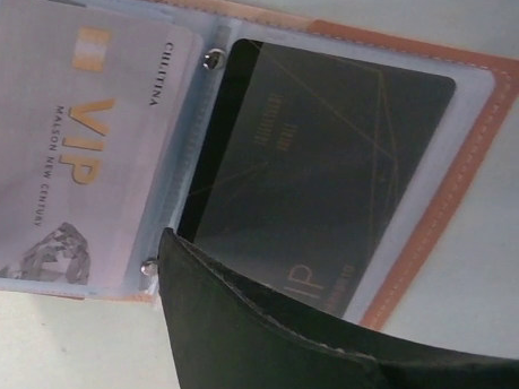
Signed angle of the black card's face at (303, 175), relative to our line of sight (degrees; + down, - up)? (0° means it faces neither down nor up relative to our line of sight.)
22
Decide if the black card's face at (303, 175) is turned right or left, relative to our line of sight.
Right.
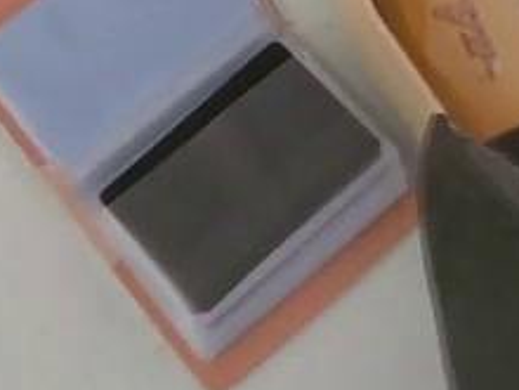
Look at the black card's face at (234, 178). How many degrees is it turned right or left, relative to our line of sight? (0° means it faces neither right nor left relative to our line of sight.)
Right by 4°.
